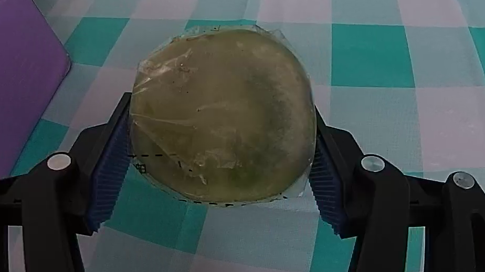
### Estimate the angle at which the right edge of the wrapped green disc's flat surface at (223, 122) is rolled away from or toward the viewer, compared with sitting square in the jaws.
12° toward the viewer

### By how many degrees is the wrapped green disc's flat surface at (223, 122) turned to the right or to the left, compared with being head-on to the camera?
11° to the left

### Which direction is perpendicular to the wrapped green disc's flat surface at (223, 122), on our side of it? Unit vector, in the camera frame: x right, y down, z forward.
(-0.13, 0.03, -0.99)

